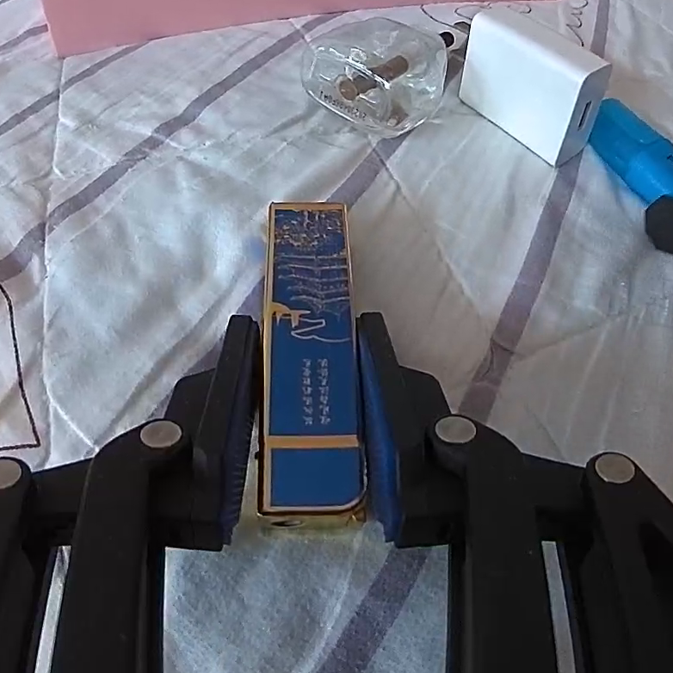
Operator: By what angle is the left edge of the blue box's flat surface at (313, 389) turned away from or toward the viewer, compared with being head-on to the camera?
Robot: Toward the viewer by 1°
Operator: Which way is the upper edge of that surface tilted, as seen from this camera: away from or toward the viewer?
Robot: Away from the viewer
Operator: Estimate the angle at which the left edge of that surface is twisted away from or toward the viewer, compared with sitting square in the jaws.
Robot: Away from the viewer by 1°
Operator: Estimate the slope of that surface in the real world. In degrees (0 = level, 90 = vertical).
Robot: 2°
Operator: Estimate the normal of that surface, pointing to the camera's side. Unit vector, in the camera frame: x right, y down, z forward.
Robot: (0.05, -0.53, -0.84)
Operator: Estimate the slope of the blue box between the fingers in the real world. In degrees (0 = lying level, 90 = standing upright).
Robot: 2°
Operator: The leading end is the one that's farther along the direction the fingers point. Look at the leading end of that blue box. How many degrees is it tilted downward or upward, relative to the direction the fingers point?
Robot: Upward by 27°
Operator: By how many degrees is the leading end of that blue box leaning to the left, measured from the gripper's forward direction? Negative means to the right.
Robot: -1
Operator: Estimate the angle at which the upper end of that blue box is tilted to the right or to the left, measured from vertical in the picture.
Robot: To the left by 1°
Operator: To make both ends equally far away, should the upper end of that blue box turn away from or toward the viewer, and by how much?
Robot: Turn it toward the viewer by 33°
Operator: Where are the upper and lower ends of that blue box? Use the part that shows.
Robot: (309, 202) and (313, 519)
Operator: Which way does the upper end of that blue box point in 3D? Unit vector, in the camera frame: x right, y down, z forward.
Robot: (-0.04, -0.84, 0.53)
